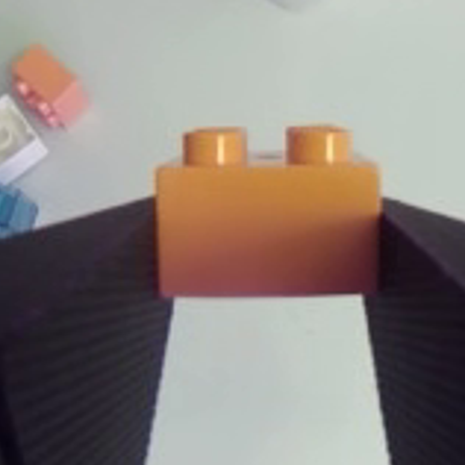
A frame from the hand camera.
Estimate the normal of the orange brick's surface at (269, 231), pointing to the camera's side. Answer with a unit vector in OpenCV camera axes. (-0.06, 0.22, -0.97)
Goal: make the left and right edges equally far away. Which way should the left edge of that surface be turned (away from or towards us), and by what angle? 0°
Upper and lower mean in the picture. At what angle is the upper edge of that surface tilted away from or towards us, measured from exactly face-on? towards by 13°
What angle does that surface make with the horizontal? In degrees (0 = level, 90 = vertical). 26°
